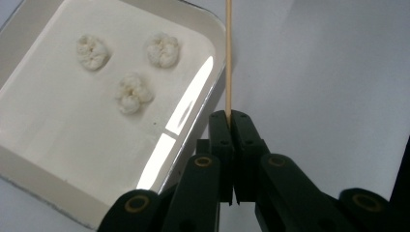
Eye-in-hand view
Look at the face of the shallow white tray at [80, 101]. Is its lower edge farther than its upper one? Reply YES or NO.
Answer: NO
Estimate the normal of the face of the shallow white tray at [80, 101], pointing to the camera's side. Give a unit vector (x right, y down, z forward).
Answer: x=-0.04, y=-0.19, z=-0.98
